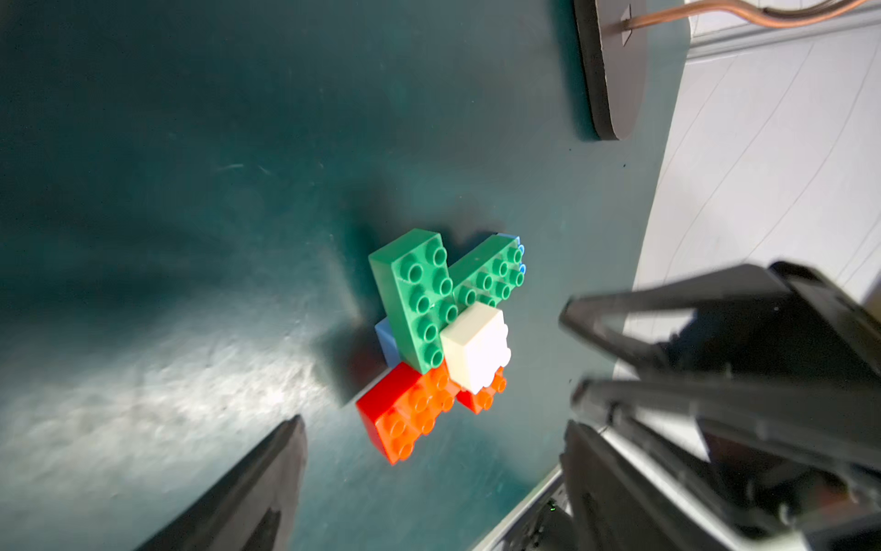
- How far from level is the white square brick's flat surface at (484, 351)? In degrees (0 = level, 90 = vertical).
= 2°
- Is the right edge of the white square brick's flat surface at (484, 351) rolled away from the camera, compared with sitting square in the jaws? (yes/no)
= Yes
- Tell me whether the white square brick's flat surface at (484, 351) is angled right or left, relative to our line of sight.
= Right
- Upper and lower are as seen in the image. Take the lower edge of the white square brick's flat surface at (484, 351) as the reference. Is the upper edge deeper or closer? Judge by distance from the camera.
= Closer
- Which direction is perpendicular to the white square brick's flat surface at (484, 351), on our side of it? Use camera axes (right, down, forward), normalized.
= x=0.73, y=0.21, z=-0.65
